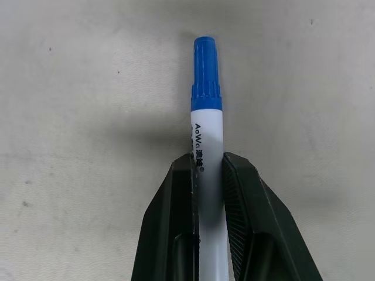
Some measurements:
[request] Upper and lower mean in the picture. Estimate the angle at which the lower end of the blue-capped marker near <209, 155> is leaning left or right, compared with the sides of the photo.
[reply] right by 2°
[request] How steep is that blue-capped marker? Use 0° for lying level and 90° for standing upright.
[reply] 3°
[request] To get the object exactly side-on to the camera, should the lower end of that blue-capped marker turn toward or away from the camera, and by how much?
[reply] turn it away from the camera by 4°
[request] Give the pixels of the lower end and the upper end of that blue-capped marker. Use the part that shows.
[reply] <214, 280> and <204, 36>
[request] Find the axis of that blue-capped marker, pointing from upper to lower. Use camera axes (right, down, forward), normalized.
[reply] x=0.03, y=0.99, z=-0.12
